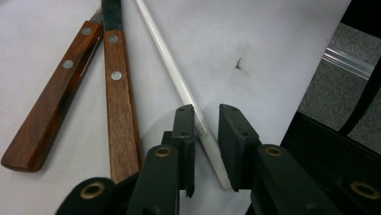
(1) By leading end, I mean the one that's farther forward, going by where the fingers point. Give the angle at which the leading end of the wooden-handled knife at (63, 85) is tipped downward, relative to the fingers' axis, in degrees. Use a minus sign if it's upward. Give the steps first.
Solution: Ends: upper (103, 10); lower (18, 170)
Axis, lower to upper (right, down, forward): [0.20, -0.90, 0.39]
Fingers: [0.00, -0.30, 0.95]
Result: -49
